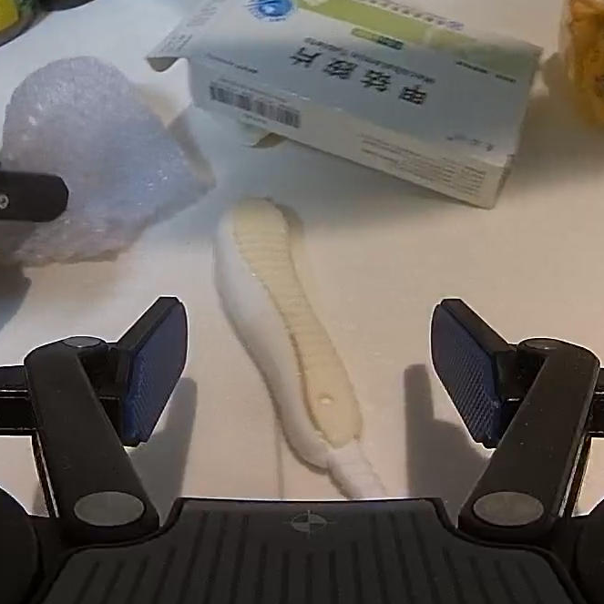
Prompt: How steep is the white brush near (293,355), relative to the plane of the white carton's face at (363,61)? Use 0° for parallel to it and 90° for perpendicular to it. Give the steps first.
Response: Ends: upper (230,204); lower (359,504)
Axis, lower to upper (right, down, forward): [-0.34, -0.74, 0.58]
Other normal: [0.01, -0.45, -0.89]
Result: 11°

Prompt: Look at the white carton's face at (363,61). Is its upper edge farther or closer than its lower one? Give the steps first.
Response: Normal (right, down, forward): [0.01, -0.45, -0.89]
Result: farther

